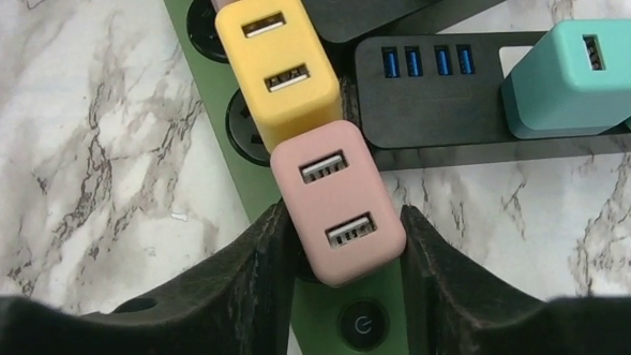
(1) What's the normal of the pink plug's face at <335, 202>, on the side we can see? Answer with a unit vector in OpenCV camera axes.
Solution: [-0.07, -0.19, -0.98]
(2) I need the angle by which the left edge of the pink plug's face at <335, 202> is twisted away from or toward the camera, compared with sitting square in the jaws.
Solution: 2° toward the camera
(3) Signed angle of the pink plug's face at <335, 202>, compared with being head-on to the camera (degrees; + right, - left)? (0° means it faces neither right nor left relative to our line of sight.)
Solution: -1
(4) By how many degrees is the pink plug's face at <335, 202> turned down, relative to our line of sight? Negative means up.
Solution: -8
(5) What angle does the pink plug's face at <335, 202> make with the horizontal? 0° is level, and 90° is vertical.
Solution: 5°
